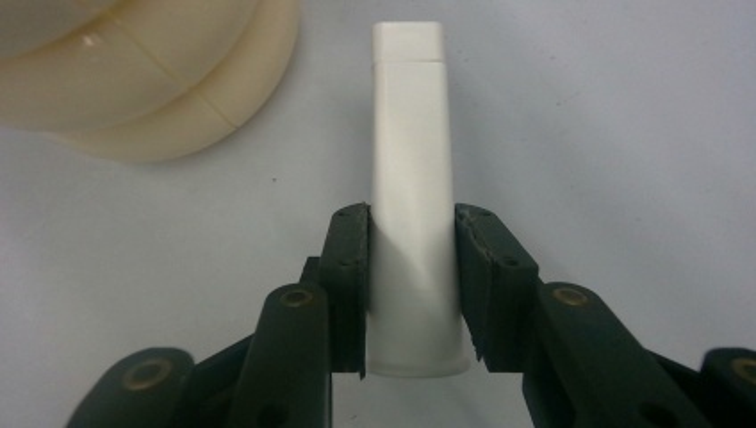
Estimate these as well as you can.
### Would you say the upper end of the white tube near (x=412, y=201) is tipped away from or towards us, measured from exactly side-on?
Away

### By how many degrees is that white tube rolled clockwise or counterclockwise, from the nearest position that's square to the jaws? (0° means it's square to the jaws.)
1° CCW

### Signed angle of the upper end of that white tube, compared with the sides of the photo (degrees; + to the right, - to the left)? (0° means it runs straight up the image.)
-1

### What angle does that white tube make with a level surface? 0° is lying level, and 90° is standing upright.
2°

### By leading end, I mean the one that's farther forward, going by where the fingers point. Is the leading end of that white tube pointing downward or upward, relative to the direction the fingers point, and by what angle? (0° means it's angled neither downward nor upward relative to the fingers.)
65° up

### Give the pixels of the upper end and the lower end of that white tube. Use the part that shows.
(x=408, y=22) and (x=415, y=375)

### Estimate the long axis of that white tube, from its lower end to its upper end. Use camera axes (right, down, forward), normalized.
x=-0.01, y=-0.99, z=0.12

